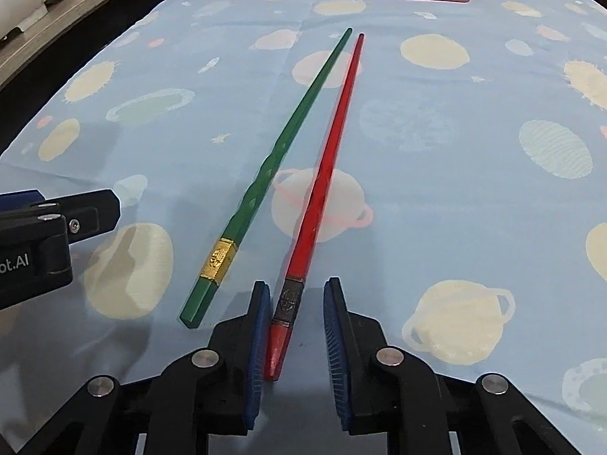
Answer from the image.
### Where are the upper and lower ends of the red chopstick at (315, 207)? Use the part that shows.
(361, 34) and (266, 380)

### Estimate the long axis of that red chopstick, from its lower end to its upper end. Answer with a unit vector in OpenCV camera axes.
(0.24, -0.83, 0.51)

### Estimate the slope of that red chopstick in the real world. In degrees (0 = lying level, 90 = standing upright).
0°

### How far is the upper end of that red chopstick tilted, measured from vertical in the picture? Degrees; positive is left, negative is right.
-15

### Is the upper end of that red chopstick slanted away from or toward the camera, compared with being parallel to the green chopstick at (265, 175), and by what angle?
2° away

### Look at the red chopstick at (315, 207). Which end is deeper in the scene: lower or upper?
upper

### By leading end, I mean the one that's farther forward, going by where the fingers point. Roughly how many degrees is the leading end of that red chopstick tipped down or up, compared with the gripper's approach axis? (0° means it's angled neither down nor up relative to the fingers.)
41° up

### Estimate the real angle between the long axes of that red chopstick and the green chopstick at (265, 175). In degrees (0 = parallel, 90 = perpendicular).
6°

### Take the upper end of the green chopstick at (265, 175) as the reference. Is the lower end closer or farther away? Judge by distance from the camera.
closer

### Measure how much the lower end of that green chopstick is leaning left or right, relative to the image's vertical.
29° left

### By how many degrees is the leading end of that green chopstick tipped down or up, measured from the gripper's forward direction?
41° up

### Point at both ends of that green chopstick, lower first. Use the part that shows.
(186, 326) and (350, 28)

